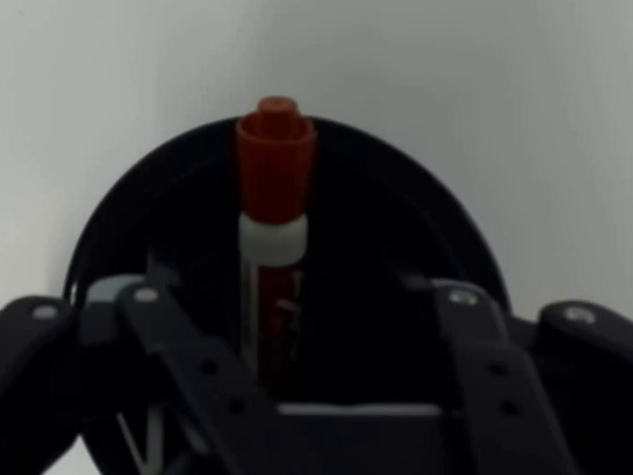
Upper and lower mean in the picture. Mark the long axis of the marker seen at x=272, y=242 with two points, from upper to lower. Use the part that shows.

x=276, y=97 and x=269, y=393

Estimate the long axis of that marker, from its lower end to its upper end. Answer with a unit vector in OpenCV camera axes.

x=0.06, y=-0.86, z=-0.51

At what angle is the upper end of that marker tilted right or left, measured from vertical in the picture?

2° right

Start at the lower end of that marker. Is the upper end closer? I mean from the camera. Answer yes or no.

yes

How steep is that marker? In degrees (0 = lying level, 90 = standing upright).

43°

